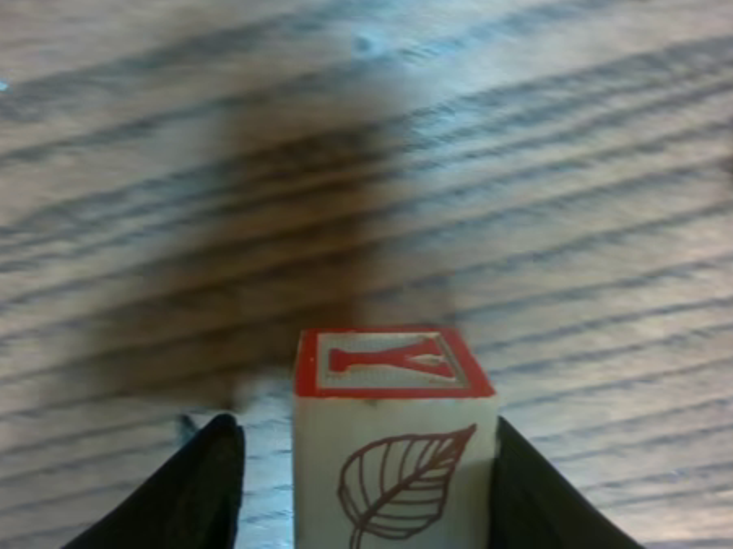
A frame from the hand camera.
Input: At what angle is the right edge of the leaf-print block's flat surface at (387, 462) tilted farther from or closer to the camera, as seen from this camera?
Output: 6° farther
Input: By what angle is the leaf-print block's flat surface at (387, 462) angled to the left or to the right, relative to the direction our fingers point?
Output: 2° right
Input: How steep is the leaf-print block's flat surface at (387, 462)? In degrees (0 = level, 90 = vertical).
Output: 3°
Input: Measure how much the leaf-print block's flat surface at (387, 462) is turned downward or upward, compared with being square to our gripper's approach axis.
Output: 16° up
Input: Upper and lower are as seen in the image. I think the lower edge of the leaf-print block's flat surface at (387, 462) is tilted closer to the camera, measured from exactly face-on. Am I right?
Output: No
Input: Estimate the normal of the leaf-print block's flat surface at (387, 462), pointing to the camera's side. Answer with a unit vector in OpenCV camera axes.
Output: x=0.05, y=0.21, z=-0.98
